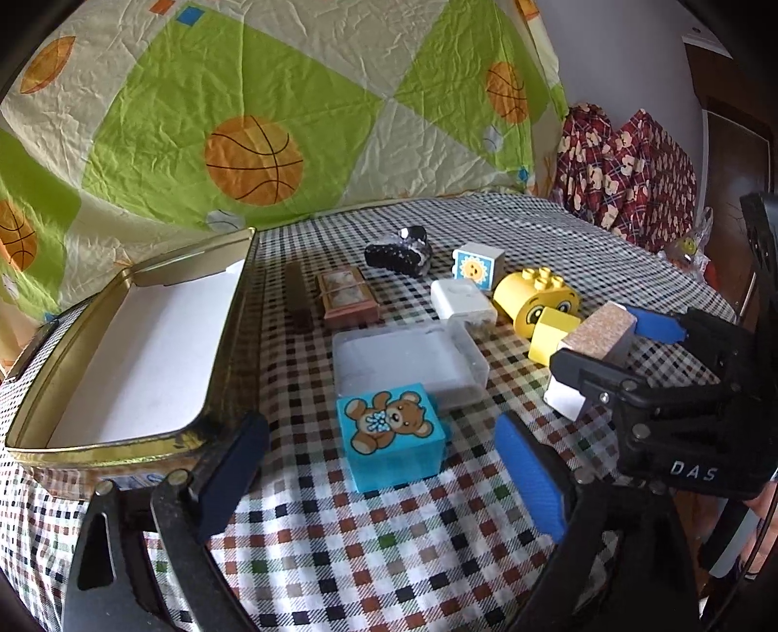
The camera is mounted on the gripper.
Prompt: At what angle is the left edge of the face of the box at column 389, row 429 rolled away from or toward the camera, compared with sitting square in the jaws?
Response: 4° away.

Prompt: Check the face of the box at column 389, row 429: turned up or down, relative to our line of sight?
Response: Up.

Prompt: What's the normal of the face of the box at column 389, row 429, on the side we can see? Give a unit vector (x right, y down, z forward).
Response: (-0.04, -0.83, -0.55)

